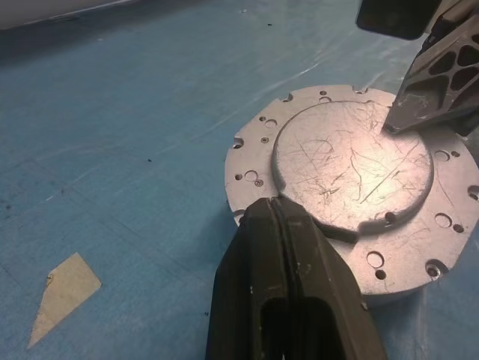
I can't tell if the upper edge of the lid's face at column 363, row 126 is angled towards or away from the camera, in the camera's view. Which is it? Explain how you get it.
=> Normal (right, down, forward): [-0.05, -0.55, -0.83]
Result: away
